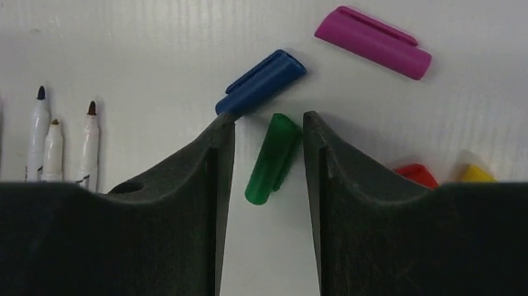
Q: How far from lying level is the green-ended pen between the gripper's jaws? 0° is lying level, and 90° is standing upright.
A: 4 degrees
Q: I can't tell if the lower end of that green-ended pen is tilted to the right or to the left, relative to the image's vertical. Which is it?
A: to the left
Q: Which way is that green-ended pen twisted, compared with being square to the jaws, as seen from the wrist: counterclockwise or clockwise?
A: clockwise
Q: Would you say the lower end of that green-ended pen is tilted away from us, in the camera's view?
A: yes
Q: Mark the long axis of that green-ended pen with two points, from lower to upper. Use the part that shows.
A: (254, 204) and (292, 119)
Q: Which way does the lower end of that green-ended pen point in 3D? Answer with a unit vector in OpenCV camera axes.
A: x=-0.37, y=0.84, z=0.39
